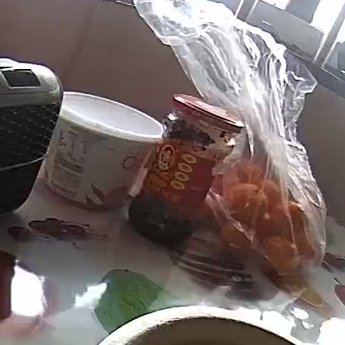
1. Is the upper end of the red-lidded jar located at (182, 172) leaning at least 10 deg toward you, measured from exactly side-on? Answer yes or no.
Yes.
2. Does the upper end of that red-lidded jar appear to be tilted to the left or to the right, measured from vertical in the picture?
Right.
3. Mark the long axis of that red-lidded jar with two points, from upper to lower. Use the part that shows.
(213, 103) and (151, 241)
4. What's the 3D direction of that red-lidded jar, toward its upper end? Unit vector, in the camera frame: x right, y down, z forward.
x=0.38, y=-0.87, z=-0.32
